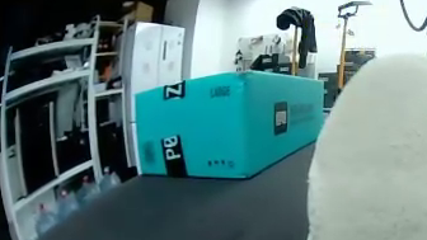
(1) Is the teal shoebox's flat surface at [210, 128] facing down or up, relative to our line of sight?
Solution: down
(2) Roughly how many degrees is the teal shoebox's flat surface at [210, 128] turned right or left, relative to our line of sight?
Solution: left by 38°
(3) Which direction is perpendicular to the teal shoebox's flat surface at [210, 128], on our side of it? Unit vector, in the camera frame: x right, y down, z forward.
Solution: [-0.61, 0.12, -0.78]
